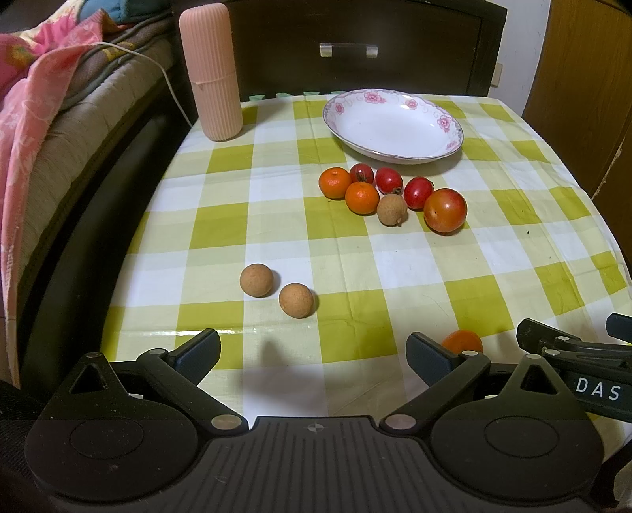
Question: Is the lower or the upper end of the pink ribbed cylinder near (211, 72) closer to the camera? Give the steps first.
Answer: Ends: upper (199, 5); lower (227, 140)
Axis, lower to upper (right, down, forward): [-0.02, -0.58, -0.82]
Result: The upper end

